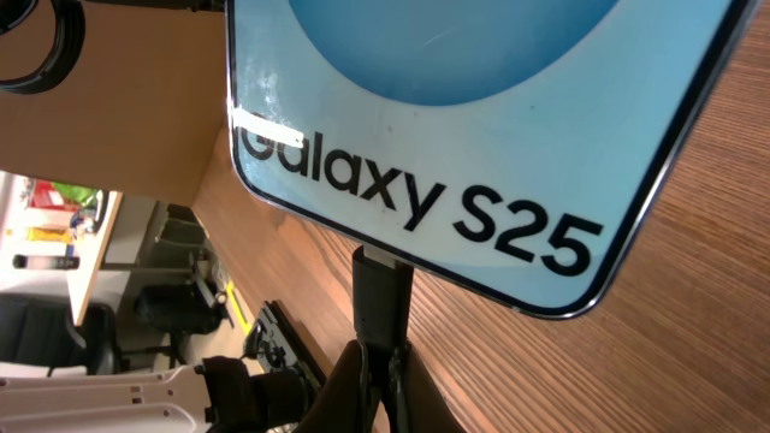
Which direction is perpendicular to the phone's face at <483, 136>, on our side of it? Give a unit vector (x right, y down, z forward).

(-0.46, 0.34, -0.82)

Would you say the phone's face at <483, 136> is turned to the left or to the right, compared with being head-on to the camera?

left

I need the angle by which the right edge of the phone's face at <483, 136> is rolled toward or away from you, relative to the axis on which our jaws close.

toward by 27 deg

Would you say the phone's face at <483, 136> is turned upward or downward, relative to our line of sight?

down

